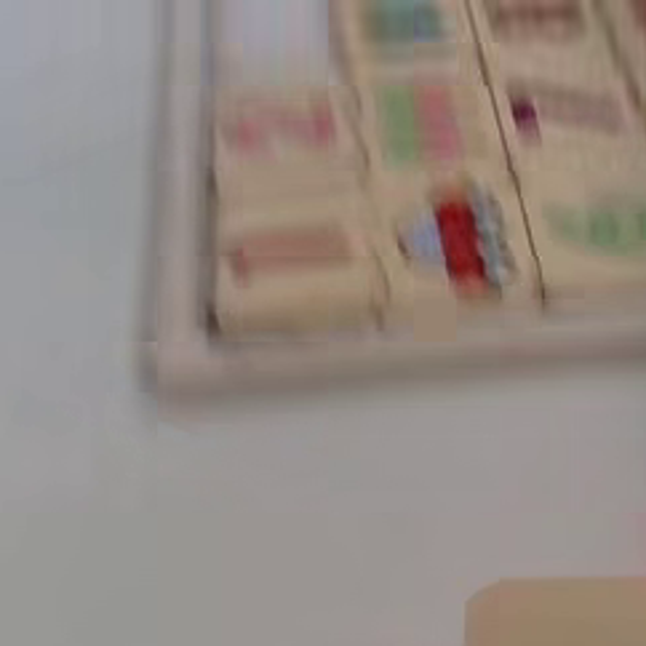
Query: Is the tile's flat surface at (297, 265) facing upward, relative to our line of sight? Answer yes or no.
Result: yes
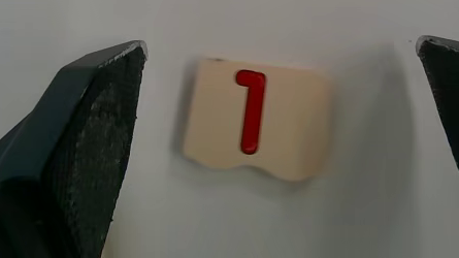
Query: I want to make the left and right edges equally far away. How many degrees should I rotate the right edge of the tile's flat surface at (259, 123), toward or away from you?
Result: 0 degrees
